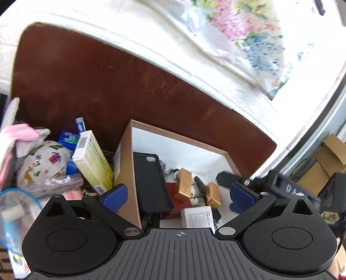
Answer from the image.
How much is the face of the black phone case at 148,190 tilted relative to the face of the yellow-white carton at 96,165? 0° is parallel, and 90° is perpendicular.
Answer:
54 degrees.
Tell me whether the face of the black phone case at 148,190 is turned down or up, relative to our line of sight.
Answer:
Up.
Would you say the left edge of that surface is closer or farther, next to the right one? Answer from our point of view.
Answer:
Closer.
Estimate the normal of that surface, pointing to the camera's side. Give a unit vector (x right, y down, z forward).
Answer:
[0.51, -0.69, -0.51]
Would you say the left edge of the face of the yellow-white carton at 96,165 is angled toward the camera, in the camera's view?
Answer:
Yes.
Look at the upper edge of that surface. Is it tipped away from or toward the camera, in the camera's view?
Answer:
Away from the camera.
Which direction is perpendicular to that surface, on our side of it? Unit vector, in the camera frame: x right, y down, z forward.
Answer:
[0.98, -0.17, 0.06]
